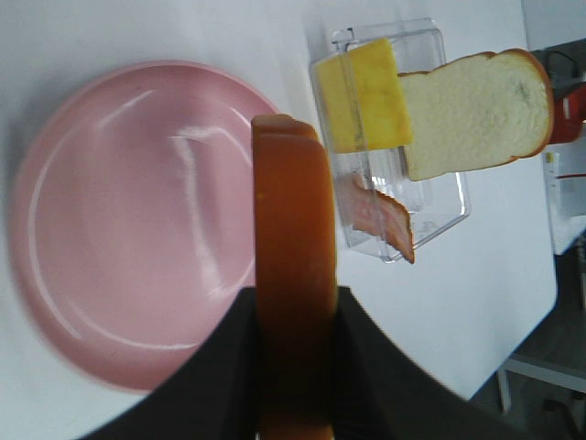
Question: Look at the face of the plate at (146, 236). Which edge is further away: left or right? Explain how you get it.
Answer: Normal (right, down, forward): (0.64, 0.03, -0.77)
Result: The right edge.

